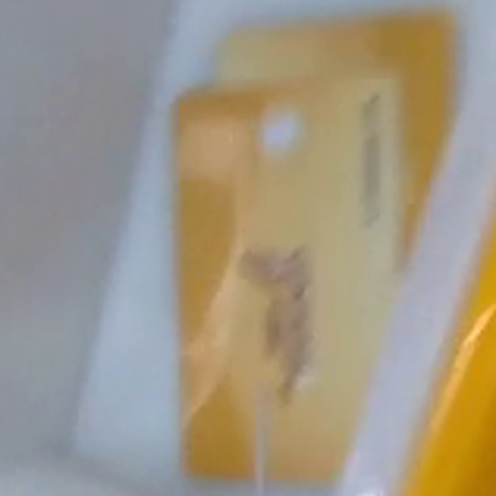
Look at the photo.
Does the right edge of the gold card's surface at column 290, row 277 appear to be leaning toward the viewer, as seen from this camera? yes
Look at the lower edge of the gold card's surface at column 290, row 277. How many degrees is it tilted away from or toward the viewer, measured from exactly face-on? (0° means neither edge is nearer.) toward by 1°
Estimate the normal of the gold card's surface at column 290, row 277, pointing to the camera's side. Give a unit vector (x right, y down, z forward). (-0.46, -0.03, -0.89)
